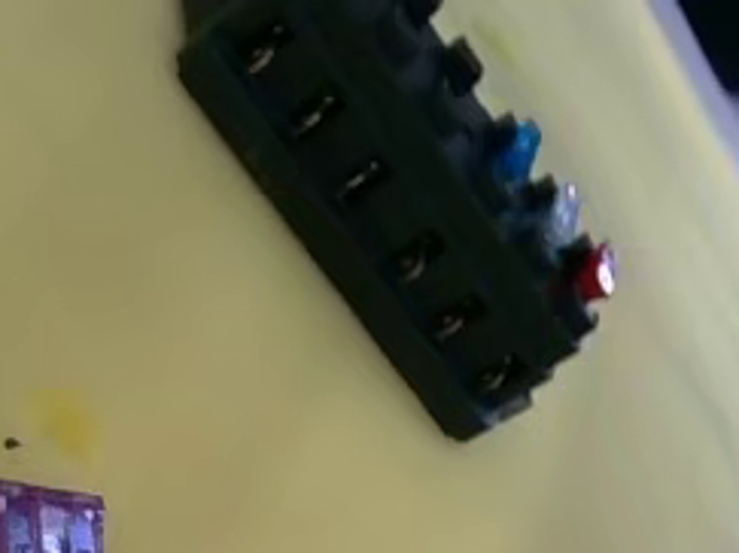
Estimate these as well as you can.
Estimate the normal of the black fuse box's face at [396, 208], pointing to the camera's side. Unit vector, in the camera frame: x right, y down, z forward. x=0.10, y=0.26, z=-0.96
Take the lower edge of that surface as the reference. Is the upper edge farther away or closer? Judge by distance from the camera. Closer
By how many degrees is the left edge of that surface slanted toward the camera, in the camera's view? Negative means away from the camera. 7
